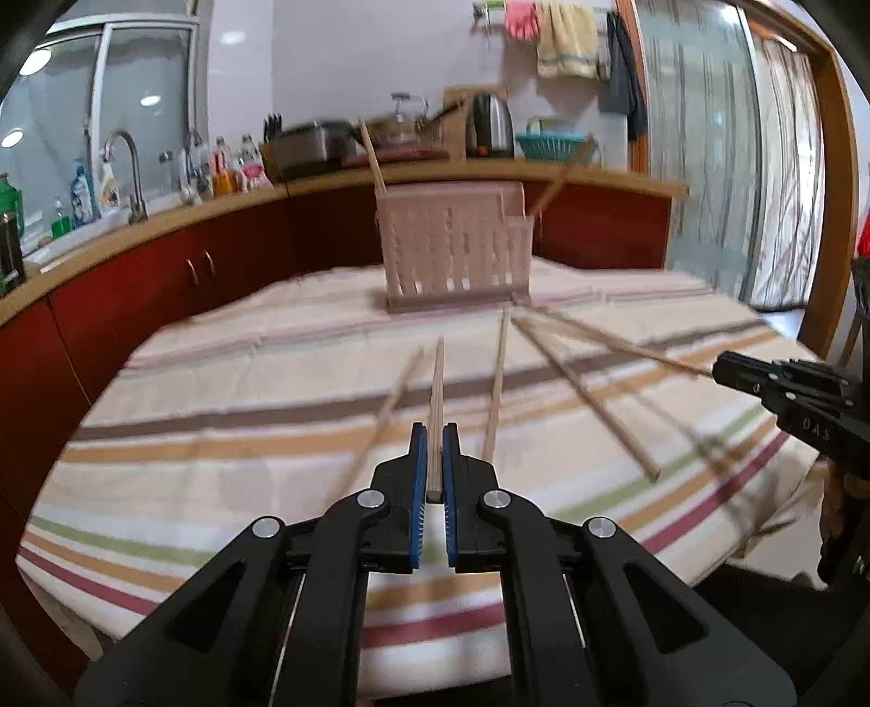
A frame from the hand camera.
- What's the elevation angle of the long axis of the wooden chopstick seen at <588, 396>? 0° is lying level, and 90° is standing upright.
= 0 degrees
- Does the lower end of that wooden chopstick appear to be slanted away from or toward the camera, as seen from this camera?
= toward
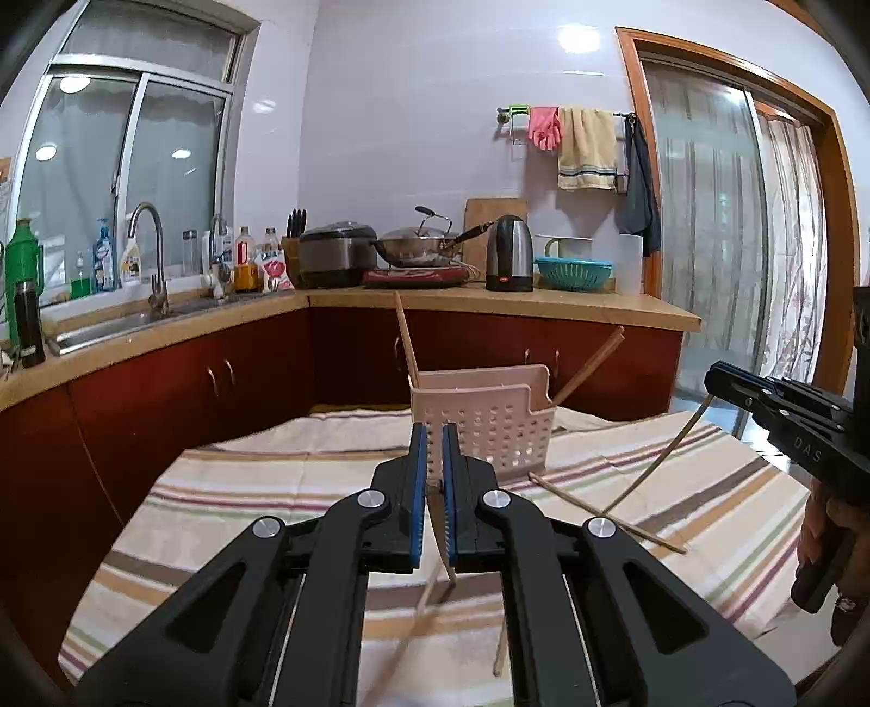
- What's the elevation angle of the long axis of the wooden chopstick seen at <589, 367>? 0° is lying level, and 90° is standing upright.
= 54 degrees
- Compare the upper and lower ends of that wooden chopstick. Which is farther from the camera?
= lower
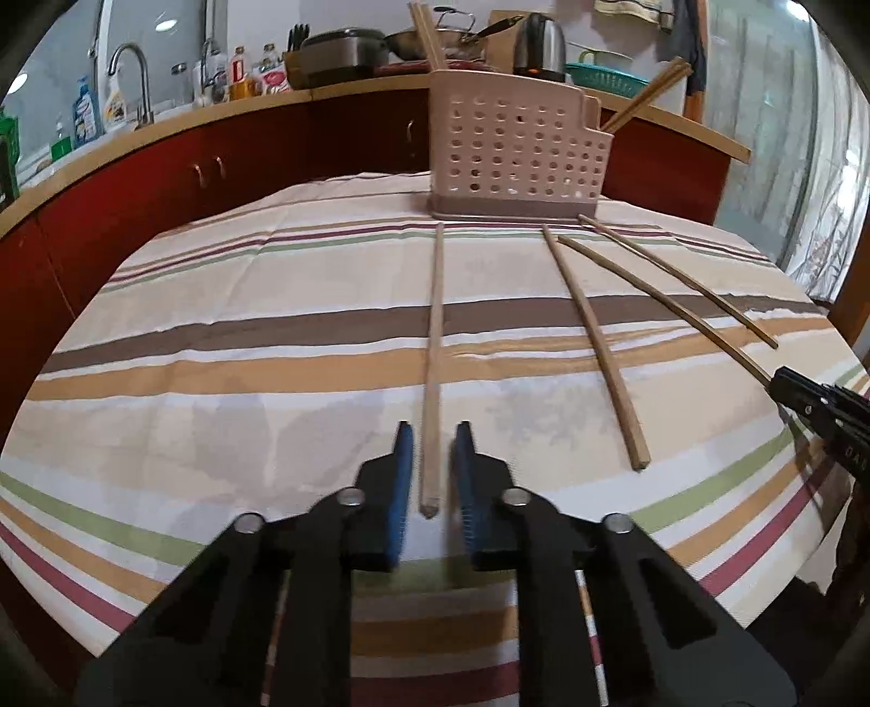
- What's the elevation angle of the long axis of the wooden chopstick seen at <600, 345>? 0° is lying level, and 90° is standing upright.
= 0 degrees
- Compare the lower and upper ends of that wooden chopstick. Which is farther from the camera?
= upper
